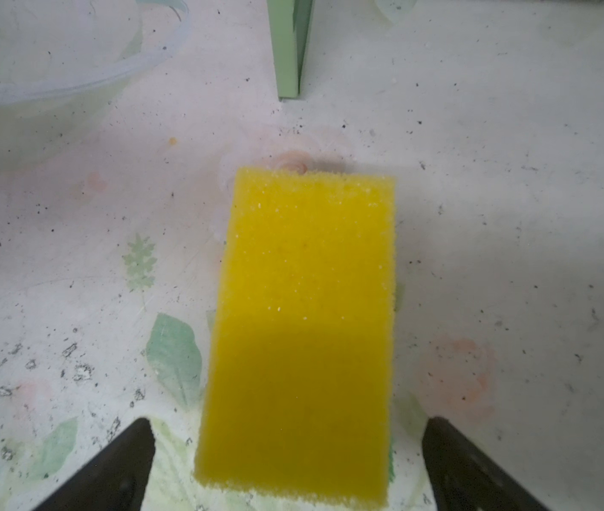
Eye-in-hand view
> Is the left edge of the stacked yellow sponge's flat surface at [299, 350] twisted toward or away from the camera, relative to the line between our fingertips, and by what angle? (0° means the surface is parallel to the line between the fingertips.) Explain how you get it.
Normal (right, down, forward): x=-0.01, y=-0.28, z=-0.96
Line between the fingertips: x=1.00, y=0.00, z=0.06
Result: 4 degrees away.
